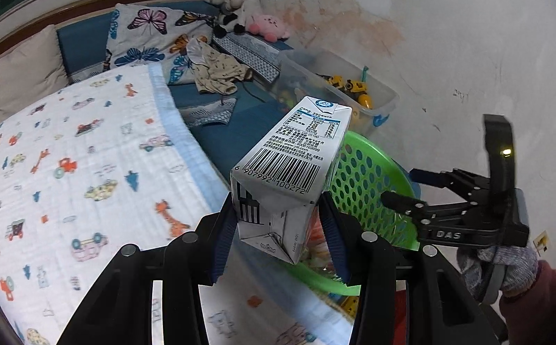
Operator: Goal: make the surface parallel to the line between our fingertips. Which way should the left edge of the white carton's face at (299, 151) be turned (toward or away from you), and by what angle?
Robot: Turn it 4° away from me
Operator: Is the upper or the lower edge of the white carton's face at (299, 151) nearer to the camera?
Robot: Lower
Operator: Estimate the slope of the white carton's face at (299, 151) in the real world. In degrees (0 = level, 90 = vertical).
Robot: 8°
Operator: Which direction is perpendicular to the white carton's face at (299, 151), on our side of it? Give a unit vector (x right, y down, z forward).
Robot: (0.09, -0.67, -0.73)
